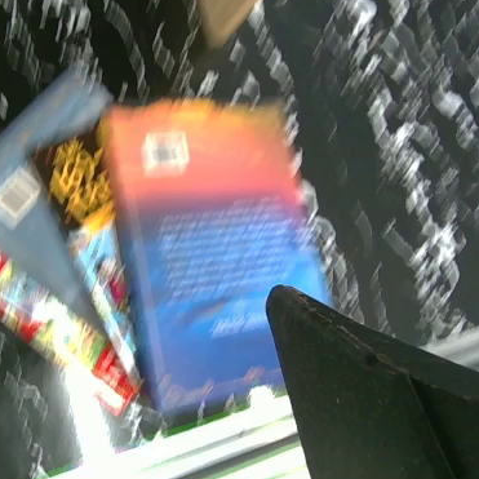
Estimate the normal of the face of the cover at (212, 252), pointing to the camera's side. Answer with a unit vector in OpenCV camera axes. [0.51, -0.18, -0.84]
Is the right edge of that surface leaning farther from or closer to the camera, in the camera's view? Farther
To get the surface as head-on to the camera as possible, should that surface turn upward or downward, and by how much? Turn it 10 degrees down
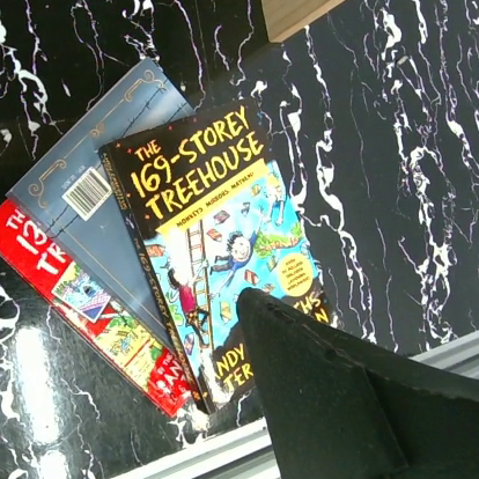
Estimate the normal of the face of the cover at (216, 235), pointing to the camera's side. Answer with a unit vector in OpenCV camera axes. [0.60, -0.07, -0.80]
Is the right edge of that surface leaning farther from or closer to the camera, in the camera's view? Farther
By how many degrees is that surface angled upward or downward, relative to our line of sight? 5 degrees up
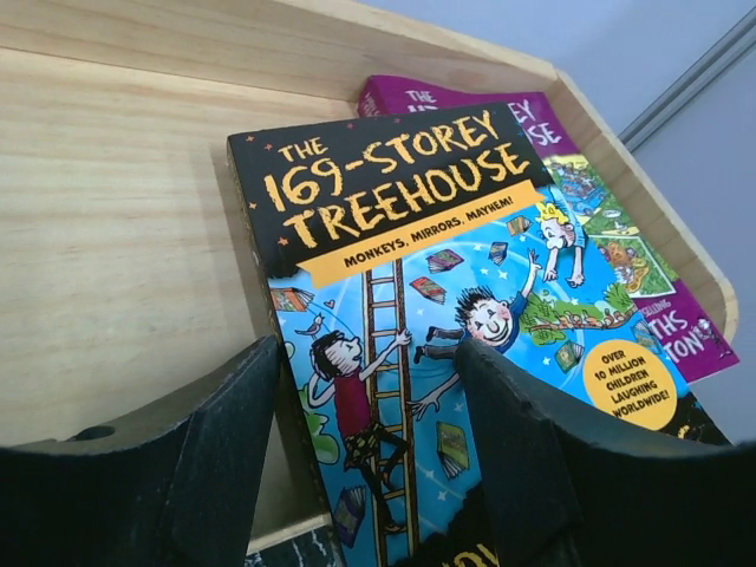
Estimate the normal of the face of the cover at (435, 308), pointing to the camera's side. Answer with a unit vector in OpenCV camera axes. [0.21, -0.42, -0.88]
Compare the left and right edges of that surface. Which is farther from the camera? Right
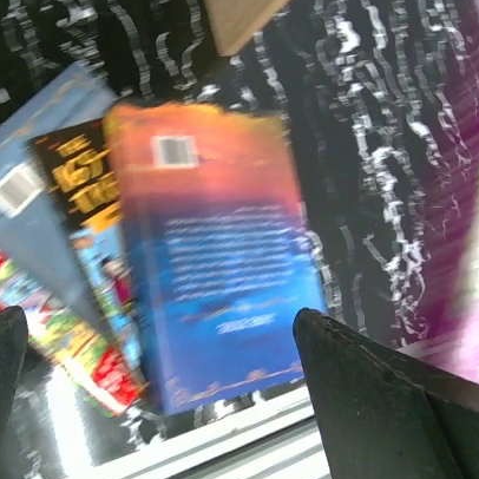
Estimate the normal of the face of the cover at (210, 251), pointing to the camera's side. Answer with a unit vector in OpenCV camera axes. [0.57, -0.21, -0.79]
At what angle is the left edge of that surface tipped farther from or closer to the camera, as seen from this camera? 32 degrees closer
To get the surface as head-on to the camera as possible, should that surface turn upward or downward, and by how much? Turn it 13 degrees down
